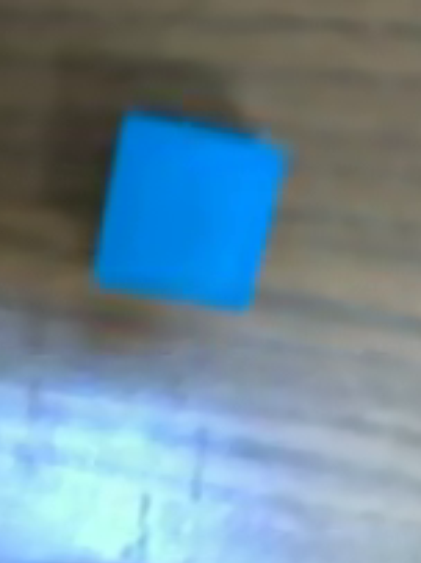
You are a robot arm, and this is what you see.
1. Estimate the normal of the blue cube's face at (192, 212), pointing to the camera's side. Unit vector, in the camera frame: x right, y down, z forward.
x=0.10, y=0.03, z=-0.99
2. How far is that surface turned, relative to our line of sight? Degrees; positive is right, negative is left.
5
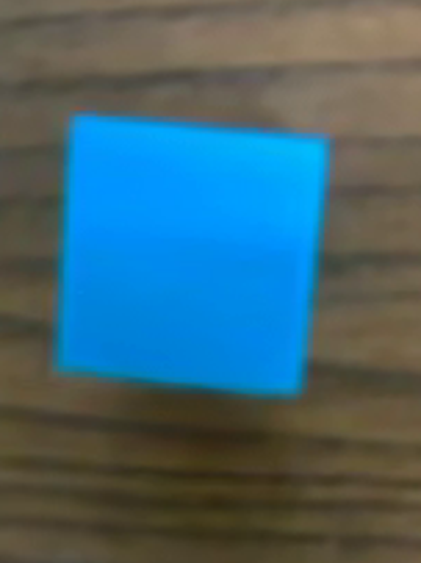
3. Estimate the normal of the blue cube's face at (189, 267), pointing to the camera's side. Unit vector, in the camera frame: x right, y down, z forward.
x=-0.14, y=-0.03, z=-0.99
